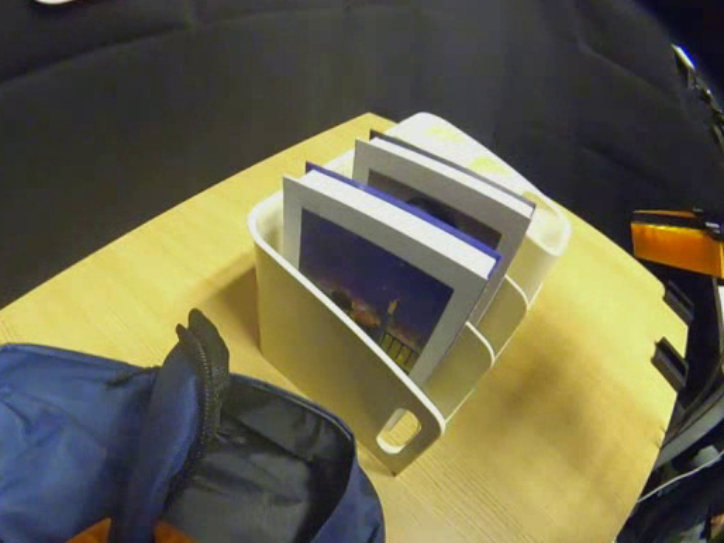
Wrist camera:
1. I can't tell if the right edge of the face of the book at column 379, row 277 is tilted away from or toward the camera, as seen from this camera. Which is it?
Toward the camera.
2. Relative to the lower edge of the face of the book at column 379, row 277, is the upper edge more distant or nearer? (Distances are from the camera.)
Nearer.
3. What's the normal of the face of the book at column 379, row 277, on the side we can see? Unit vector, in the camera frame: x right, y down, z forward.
[-0.54, 0.52, -0.66]
